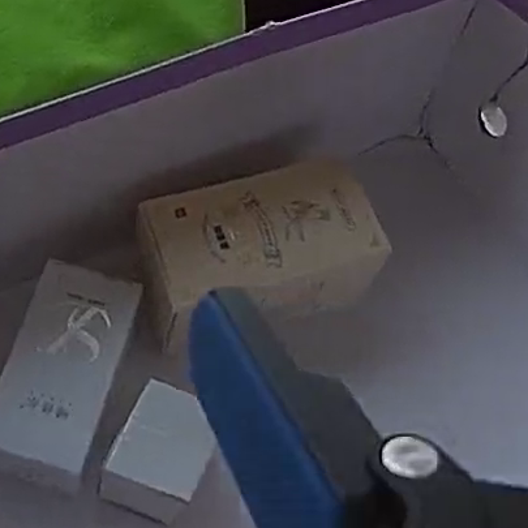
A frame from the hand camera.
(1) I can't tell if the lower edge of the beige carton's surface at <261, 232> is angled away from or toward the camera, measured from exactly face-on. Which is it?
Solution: toward
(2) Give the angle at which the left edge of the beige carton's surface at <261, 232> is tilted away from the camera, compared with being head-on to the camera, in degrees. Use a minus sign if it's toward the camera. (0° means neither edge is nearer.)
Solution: -15
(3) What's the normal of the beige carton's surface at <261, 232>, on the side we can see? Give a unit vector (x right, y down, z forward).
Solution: (0.23, -0.44, -0.87)
